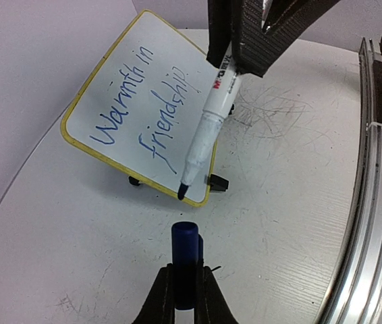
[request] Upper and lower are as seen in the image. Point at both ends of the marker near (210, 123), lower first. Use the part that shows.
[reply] (178, 199) and (241, 46)
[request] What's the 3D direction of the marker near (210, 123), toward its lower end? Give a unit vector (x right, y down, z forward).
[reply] x=-0.38, y=0.91, z=0.18
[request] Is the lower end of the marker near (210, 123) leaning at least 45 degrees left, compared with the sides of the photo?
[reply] Nope.
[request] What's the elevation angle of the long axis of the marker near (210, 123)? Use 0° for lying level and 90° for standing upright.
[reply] 31 degrees.
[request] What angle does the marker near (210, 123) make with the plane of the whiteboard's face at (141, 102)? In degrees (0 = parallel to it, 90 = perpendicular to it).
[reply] 37 degrees.
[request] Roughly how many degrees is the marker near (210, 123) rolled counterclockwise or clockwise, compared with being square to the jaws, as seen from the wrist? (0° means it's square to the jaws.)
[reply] Clockwise by 23 degrees.
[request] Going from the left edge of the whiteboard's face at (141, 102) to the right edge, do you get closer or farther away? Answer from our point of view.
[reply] Farther away.
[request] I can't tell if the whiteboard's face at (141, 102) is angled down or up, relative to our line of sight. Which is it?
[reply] Up.
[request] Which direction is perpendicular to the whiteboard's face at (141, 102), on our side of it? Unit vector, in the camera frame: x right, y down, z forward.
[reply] x=0.68, y=-0.25, z=-0.68
